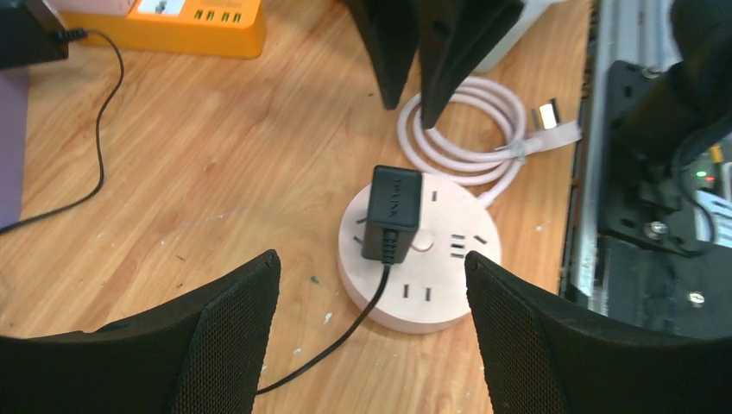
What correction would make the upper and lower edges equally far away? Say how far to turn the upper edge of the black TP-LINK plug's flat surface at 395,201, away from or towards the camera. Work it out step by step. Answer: Normal (right, down, forward): (0.04, -0.46, -0.89)
Result: turn it towards the camera by 29 degrees
